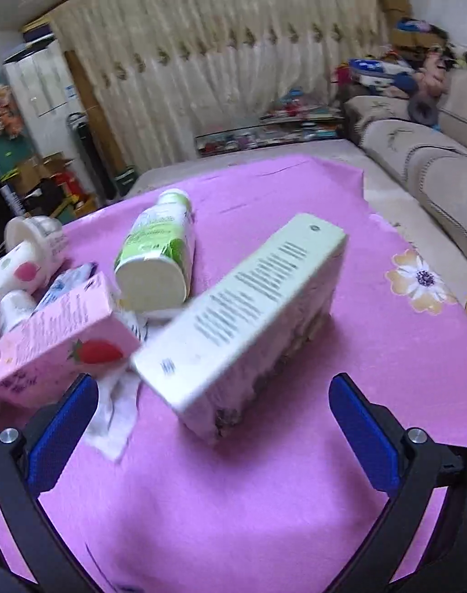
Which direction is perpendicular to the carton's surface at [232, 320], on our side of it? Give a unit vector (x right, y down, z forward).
x=-0.07, y=-0.59, z=-0.81
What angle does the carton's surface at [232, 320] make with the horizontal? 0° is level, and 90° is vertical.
8 degrees.
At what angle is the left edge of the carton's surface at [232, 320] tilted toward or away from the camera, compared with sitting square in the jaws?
Away by 8 degrees.
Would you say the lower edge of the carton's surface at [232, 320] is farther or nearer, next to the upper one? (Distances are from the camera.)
Nearer.
